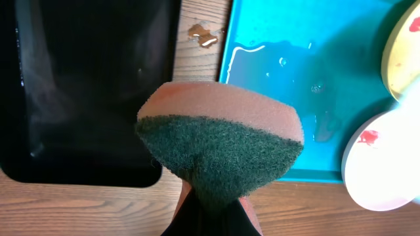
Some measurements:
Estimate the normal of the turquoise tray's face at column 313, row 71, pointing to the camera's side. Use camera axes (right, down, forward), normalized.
[0.15, 0.33, -0.93]
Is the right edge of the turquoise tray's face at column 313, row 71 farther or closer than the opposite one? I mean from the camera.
farther
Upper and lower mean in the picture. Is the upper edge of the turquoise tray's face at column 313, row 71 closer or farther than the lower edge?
closer
